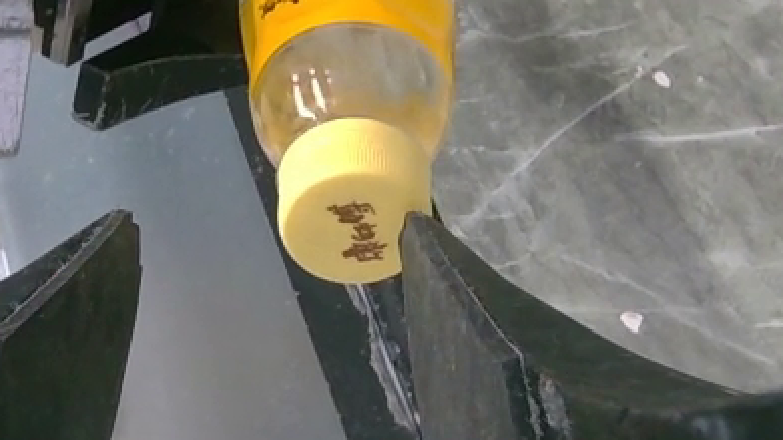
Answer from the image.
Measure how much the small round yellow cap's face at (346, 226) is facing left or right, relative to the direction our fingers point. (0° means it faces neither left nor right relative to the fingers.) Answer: 6° left
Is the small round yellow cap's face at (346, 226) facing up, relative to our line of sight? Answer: No
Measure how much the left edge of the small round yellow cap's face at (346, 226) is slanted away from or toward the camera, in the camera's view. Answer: 4° away from the camera
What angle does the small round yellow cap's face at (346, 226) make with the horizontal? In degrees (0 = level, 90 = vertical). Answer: 46°
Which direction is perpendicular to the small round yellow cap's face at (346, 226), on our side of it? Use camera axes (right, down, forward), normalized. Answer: x=0.00, y=0.56, z=-0.83
